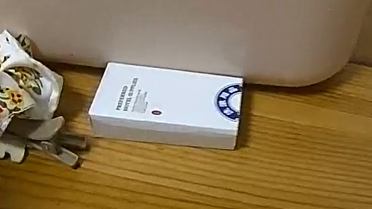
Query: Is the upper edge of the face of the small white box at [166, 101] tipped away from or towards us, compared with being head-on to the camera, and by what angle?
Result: Away by 44°.
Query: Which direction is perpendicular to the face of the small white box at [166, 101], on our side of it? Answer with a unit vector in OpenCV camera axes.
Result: (-0.01, -0.69, -0.72)
